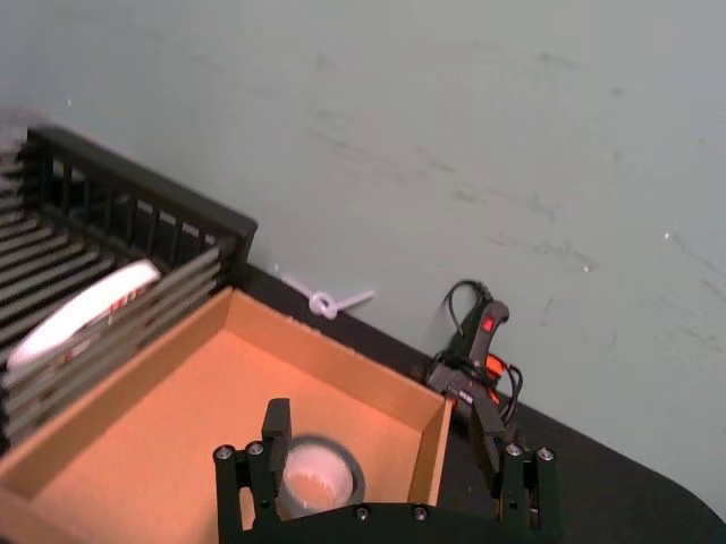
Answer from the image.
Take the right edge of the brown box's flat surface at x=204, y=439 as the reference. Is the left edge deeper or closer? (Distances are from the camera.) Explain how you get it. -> Normal (right, down, forward): (0.34, -0.82, -0.45)
Result: closer
